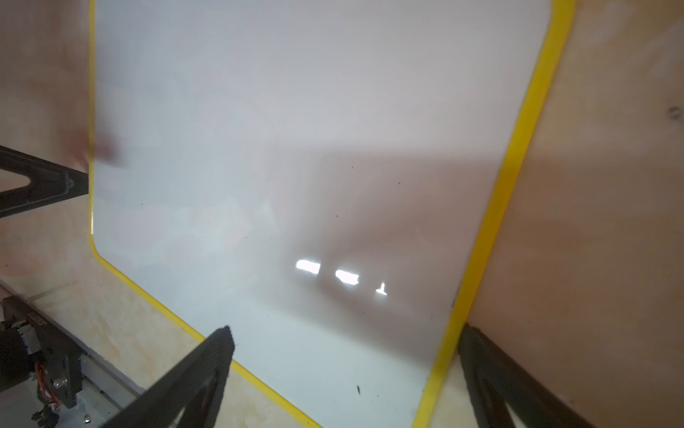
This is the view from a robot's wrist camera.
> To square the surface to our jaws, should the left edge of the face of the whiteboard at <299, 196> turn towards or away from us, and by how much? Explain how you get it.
Normal (right, down, forward): (-0.40, 0.14, -0.91)
Line between the fingertips: (1.00, 0.01, 0.00)
Result: Turn it towards us by 23 degrees
